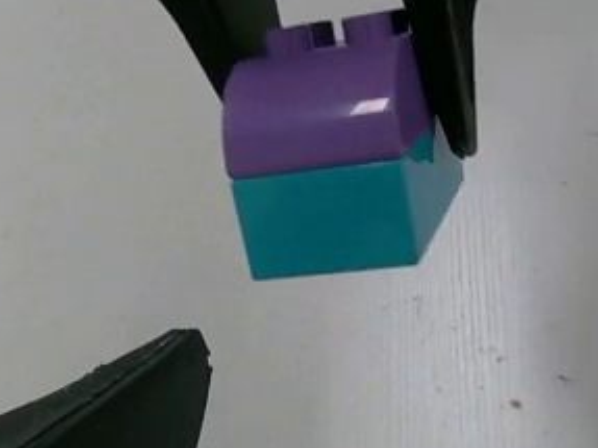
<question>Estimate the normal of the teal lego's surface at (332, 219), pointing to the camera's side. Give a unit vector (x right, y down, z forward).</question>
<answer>x=-0.32, y=0.32, z=-0.89</answer>
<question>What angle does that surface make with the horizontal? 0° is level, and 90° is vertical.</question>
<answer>42 degrees.</answer>
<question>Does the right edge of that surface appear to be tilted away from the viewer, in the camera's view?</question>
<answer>No.</answer>
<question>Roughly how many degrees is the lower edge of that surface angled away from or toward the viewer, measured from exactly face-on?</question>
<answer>19 degrees away from the viewer.</answer>
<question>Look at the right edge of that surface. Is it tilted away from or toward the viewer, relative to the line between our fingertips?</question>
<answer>Toward the viewer.</answer>
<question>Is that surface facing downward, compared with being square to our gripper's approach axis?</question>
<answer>No.</answer>
